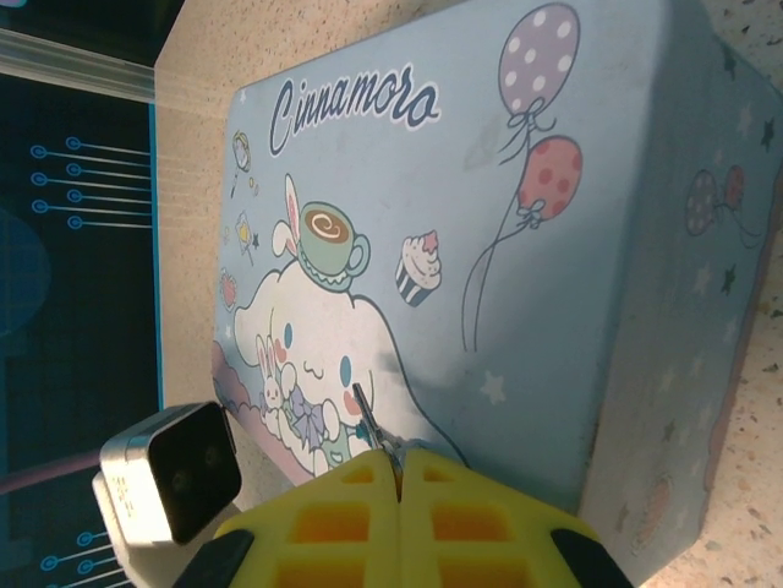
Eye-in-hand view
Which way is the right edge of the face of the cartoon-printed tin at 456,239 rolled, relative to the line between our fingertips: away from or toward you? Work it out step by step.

Normal (right, down, forward): [-0.79, 0.00, -0.62]
Line between the fingertips: [1.00, -0.01, -0.01]
Result: toward

